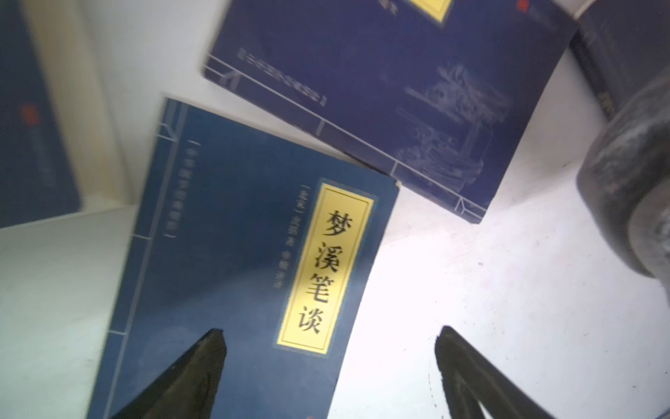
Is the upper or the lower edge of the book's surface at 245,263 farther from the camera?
Lower

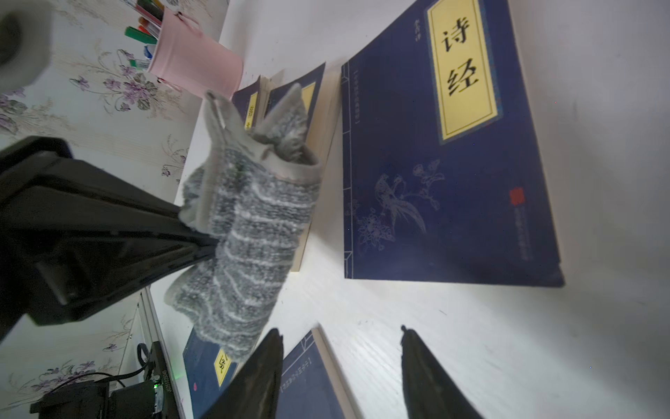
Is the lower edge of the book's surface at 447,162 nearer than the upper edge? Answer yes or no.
Yes

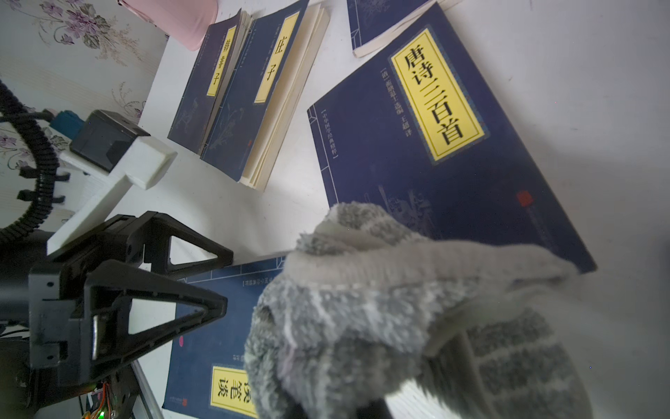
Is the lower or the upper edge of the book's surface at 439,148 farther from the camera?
Upper

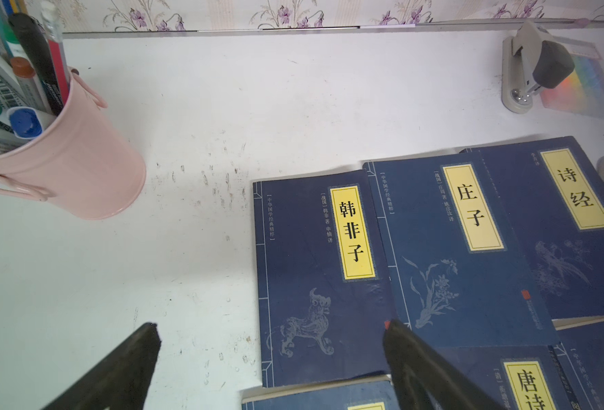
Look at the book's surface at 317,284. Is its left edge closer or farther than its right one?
Closer

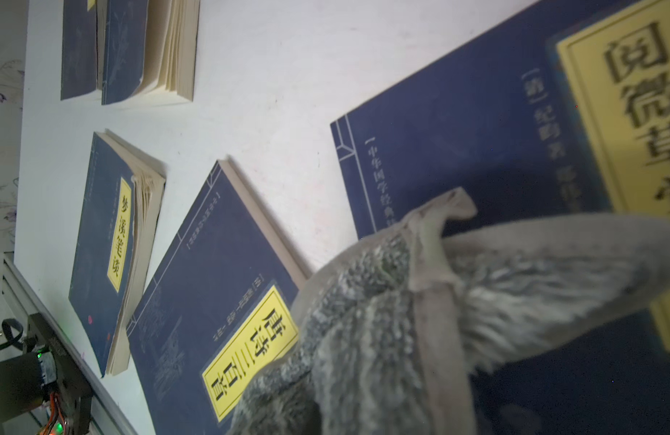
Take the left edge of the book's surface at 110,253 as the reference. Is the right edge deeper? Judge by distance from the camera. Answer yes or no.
No

